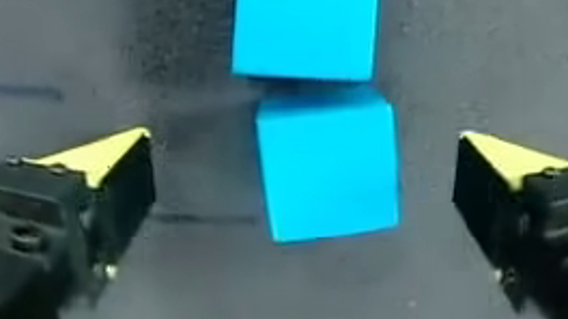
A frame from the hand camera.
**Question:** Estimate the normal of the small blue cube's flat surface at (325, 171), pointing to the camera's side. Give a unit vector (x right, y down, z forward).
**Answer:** (0.03, 0.28, -0.96)

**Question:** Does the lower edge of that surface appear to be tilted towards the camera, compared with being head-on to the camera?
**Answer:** no

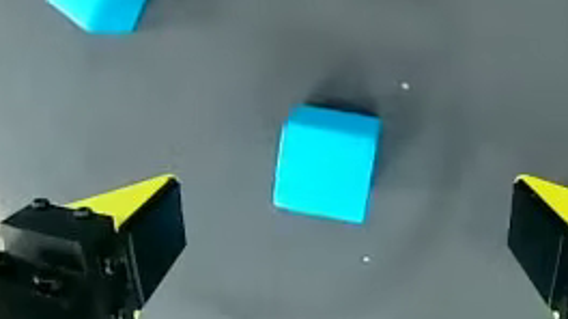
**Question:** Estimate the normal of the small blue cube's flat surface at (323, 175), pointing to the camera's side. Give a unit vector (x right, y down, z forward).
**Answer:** (-0.20, 0.25, -0.95)

